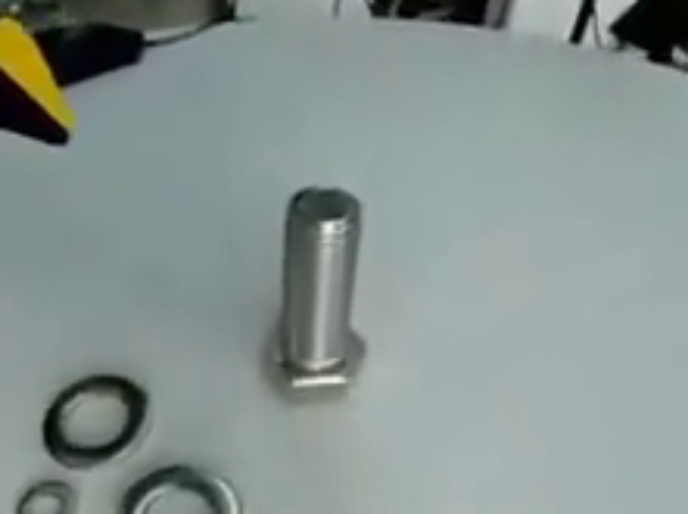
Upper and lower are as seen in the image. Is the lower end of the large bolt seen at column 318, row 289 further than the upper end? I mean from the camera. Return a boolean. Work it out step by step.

Ends: lower column 314, row 391; upper column 322, row 188
Axis, upper to lower (right, down, forward): (-0.06, 0.79, 0.61)
Result: True

